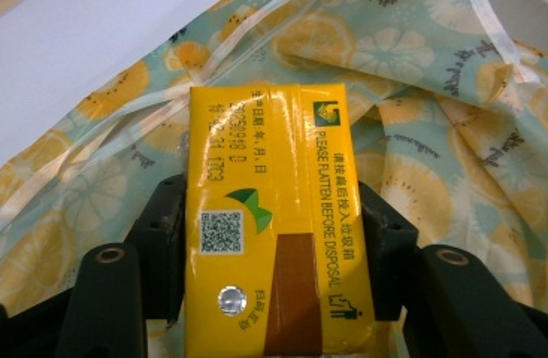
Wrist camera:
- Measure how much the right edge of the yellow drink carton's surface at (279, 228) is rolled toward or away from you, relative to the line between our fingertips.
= 1° away
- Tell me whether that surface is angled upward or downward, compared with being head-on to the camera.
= Up
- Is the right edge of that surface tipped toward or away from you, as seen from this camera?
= Away
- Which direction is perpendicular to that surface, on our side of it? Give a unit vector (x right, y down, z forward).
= (0.14, -0.29, -0.95)
